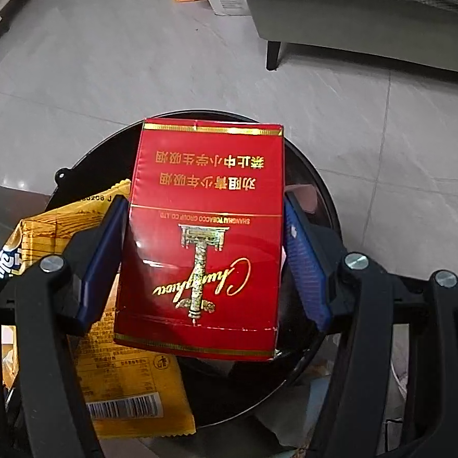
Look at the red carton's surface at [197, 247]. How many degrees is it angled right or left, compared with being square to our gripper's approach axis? 7 deg left.
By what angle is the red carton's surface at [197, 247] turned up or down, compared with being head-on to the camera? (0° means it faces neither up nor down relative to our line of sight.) 6 deg up.
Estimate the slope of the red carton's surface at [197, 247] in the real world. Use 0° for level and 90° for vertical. 16 deg.
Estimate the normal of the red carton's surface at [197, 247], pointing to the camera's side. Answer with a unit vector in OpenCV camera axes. x=-0.02, y=-0.16, z=-0.99
